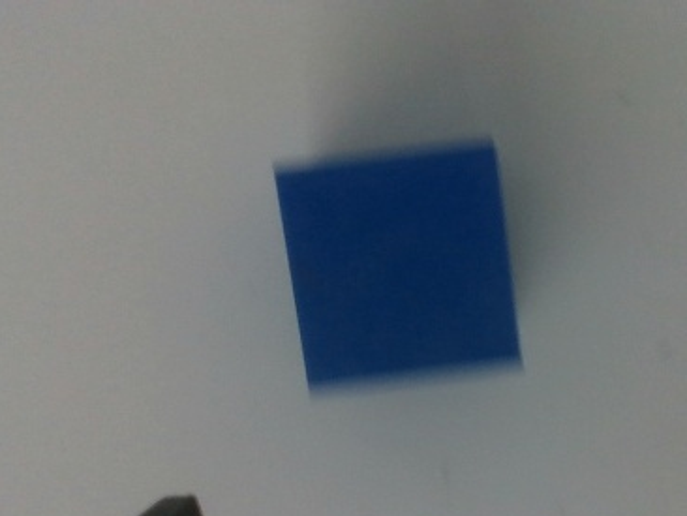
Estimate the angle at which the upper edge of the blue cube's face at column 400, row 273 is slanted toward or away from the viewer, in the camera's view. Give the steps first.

Normal (right, down, forward): x=-0.10, y=0.02, z=-0.99
Result: toward by 2 degrees

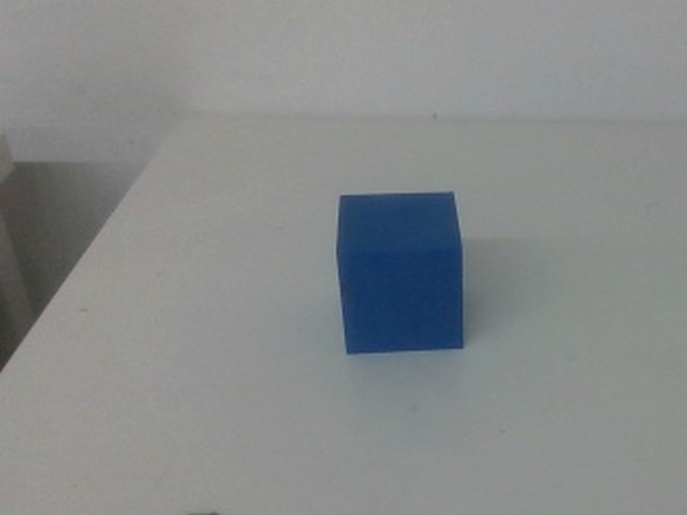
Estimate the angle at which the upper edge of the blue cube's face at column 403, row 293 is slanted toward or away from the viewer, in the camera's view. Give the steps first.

Normal (right, down, forward): x=-0.02, y=0.58, z=-0.82
Result: toward by 37 degrees

